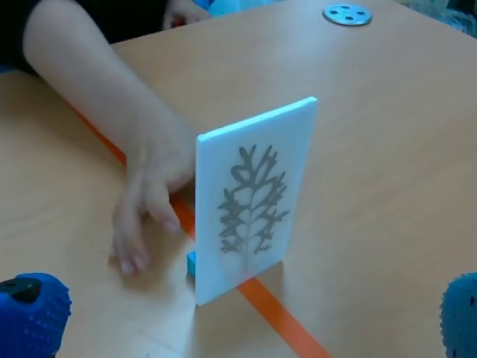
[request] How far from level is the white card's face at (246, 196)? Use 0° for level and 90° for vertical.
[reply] 88°
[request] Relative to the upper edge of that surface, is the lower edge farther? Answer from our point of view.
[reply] Yes
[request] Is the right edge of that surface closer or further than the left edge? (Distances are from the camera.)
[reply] Further
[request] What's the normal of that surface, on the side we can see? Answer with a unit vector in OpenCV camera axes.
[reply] x=0.59, y=0.52, z=-0.62
